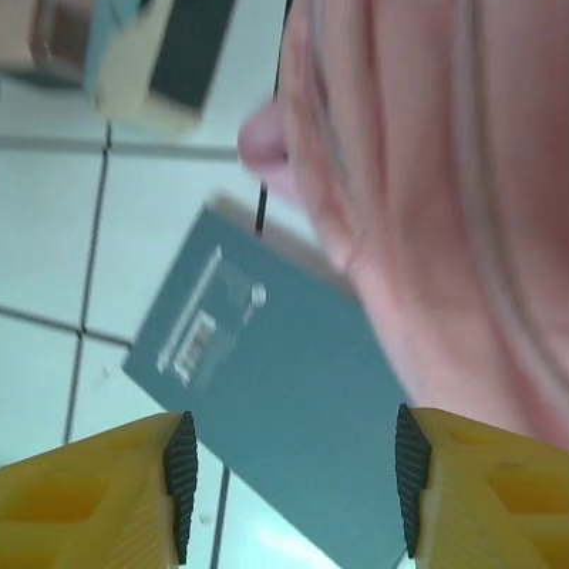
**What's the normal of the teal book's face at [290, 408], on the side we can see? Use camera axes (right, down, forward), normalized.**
(-0.43, 0.05, -0.90)

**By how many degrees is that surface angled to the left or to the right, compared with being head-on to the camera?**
left by 26°

